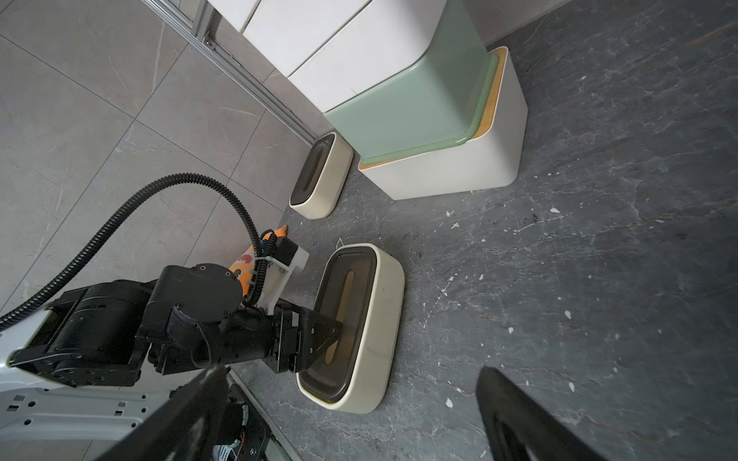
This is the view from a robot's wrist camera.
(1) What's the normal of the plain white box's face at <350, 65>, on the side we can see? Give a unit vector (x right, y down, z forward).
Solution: x=-0.35, y=0.90, z=-0.27
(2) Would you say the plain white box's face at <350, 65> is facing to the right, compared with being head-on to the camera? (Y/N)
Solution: N
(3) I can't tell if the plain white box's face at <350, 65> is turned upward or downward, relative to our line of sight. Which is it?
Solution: Down.
